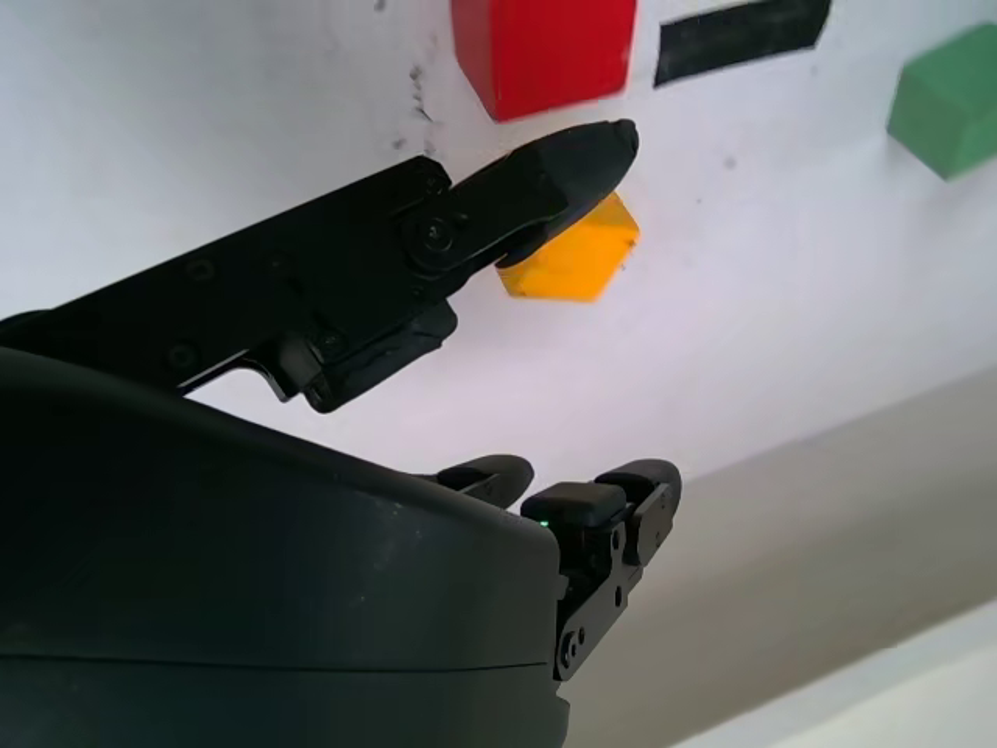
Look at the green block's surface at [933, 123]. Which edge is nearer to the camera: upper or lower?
upper
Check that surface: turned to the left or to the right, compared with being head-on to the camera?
left
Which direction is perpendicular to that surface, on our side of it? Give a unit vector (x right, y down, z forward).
(-0.87, 0.47, 0.11)
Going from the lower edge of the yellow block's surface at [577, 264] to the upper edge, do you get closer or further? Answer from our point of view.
closer
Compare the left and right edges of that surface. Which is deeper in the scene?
right
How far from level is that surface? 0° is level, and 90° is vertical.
2 degrees
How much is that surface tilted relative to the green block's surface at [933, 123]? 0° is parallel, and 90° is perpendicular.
87 degrees
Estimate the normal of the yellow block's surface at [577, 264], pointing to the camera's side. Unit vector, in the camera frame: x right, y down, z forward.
(0.32, 0.81, -0.49)
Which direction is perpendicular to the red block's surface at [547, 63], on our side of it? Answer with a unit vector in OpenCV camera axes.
(0.31, 0.80, -0.51)
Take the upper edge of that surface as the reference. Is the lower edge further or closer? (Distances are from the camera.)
further
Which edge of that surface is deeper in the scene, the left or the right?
right
